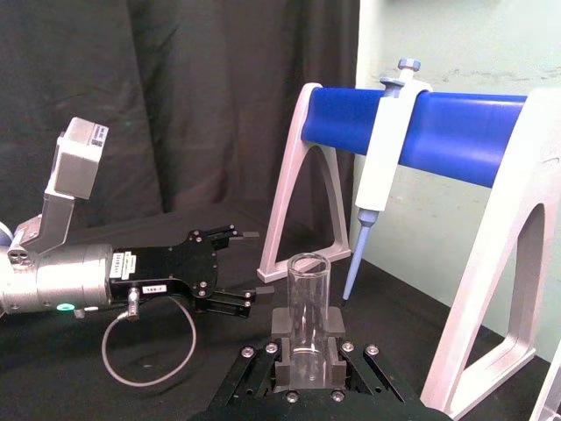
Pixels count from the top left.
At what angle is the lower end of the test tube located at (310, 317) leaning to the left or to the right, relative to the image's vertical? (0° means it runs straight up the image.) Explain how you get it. Ends: lower (312, 389); upper (308, 253)
Result: to the right by 2 degrees
